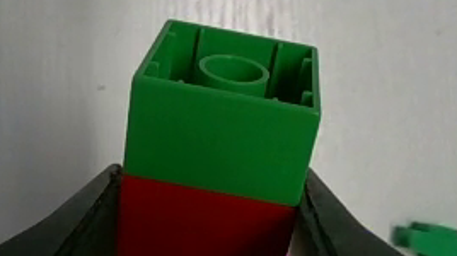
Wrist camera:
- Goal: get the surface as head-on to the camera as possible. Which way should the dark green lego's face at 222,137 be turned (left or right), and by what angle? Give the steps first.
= Normal (right, down, forward): [-0.09, 0.44, -0.89]
Result: Turn it 7° right.
